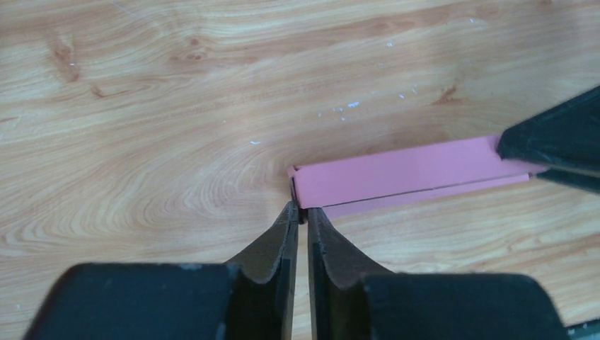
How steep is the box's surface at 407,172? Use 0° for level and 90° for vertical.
11 deg
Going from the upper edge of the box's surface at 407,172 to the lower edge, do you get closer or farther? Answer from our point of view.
closer
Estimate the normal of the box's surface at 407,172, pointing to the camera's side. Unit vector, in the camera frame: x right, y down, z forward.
x=0.02, y=-0.17, z=-0.98
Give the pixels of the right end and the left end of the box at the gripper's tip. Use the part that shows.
542,151 and 292,198
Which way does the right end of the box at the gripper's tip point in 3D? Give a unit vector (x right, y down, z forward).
x=0.98, y=-0.18, z=0.04
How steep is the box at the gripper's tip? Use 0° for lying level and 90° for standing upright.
1 deg
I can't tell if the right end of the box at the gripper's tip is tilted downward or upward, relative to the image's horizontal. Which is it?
upward
